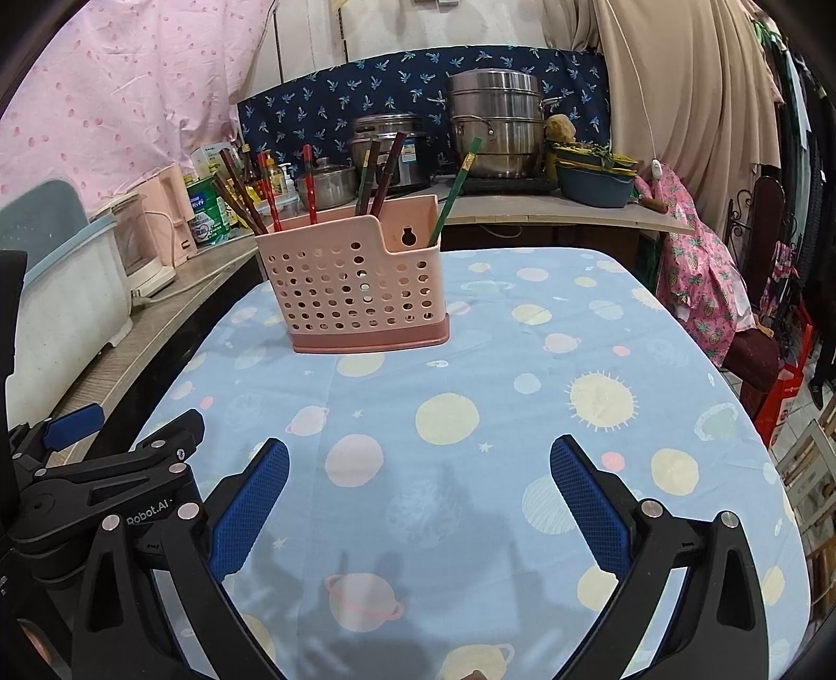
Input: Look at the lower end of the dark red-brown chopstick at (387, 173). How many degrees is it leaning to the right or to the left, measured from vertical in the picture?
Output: 18 deg to the left.
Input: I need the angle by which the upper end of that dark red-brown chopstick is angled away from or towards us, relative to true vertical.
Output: 5 deg towards us.
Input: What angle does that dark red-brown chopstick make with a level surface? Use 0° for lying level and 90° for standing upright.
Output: 64 deg.
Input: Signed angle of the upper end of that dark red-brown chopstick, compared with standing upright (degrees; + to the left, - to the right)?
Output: -26
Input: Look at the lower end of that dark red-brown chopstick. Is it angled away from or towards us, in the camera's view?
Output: Away from us.
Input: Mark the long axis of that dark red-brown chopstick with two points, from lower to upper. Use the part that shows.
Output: (374, 216) and (402, 131)
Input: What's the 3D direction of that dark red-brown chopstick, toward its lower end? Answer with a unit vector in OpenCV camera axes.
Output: [-0.32, 0.75, 0.58]
